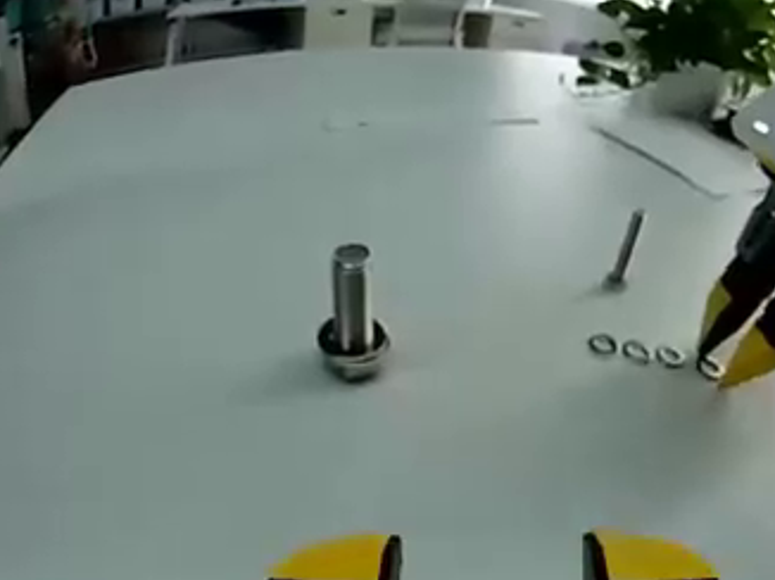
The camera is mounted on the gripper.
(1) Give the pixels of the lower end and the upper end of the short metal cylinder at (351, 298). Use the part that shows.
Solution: (355, 353) and (348, 243)
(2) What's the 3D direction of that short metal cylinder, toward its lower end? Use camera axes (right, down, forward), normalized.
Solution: x=0.01, y=0.84, z=0.54
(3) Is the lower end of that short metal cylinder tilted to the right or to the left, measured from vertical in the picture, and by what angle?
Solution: 3° to the right
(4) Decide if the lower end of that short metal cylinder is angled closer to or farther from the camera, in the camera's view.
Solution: farther from the camera
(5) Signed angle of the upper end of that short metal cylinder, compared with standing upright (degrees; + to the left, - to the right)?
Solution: 2
